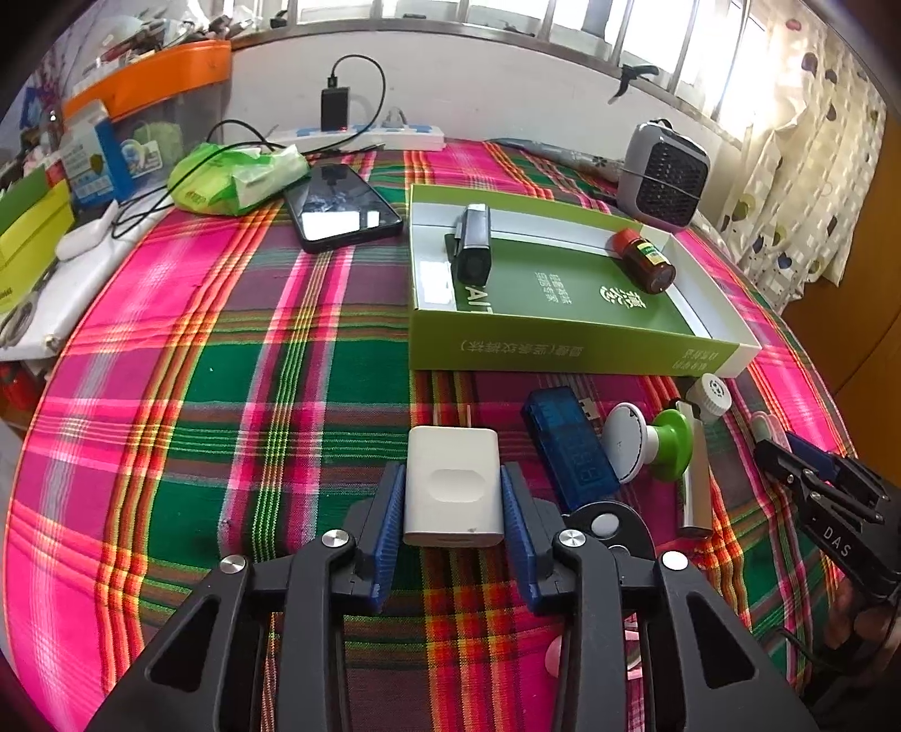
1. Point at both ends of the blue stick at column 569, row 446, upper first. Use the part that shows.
column 544, row 385 and column 593, row 508
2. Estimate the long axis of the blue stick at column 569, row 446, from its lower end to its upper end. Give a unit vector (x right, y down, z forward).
x=-0.22, y=-0.78, z=0.59
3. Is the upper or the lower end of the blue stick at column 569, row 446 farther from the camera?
upper
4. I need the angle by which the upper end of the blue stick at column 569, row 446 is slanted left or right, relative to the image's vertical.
22 degrees left
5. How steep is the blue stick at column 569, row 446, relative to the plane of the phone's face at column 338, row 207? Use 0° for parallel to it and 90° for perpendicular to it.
0 degrees
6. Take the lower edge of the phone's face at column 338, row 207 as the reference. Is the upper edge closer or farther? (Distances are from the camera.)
farther
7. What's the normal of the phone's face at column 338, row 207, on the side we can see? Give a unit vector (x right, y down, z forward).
x=0.14, y=-0.62, z=-0.77
